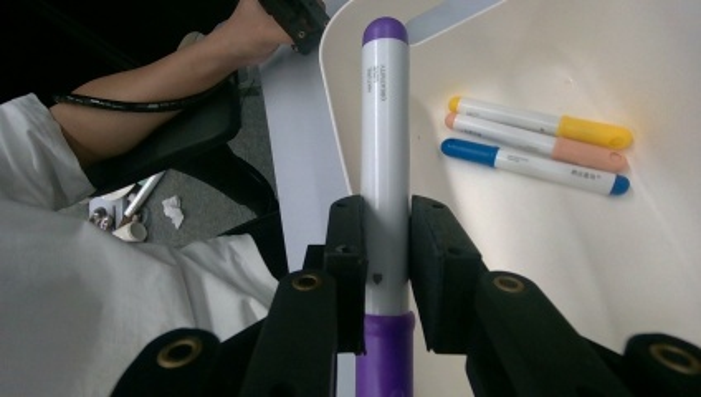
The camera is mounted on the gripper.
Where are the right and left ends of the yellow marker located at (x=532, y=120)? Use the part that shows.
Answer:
(x=632, y=140) and (x=449, y=104)
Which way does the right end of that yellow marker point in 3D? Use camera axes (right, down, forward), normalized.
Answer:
(0.83, 0.31, -0.47)
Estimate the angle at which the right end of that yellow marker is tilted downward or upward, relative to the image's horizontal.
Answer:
down by 11°
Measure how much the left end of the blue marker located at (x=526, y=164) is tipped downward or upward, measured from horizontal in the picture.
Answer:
up by 13°
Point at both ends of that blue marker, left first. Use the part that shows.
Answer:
(x=442, y=144) and (x=628, y=188)
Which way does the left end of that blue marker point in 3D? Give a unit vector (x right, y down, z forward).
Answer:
(-0.84, -0.29, 0.45)
